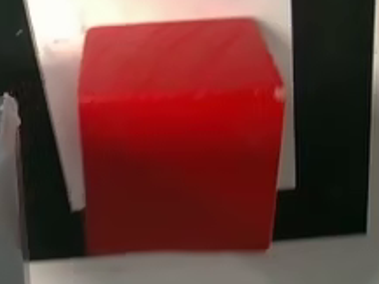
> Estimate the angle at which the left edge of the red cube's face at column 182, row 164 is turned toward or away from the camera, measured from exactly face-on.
Toward by 2 degrees
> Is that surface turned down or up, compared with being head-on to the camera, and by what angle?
Down by 31 degrees
